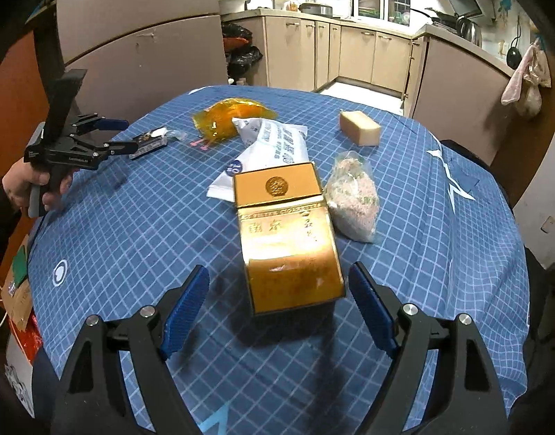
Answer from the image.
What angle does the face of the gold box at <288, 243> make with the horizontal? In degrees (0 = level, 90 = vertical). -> 23°
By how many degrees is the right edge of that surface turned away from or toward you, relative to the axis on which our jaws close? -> 0°
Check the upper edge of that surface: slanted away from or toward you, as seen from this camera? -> away from me
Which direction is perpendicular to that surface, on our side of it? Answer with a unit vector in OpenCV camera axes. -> [0.00, -0.27, -0.96]
